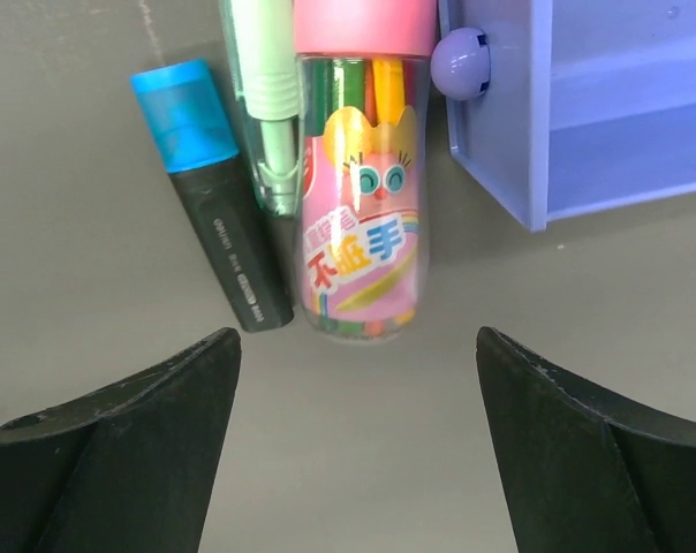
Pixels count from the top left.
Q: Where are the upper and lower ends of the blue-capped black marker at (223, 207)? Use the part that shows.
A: (163, 67) and (276, 328)
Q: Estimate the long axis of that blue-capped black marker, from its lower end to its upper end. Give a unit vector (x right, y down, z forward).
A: x=-0.27, y=-0.84, z=-0.46
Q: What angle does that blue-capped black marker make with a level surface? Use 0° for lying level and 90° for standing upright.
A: 1°
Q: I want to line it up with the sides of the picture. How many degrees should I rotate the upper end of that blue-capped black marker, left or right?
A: turn it right by 23°
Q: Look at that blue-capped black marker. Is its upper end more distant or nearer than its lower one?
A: nearer
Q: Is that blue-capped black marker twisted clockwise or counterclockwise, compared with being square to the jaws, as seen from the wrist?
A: counterclockwise
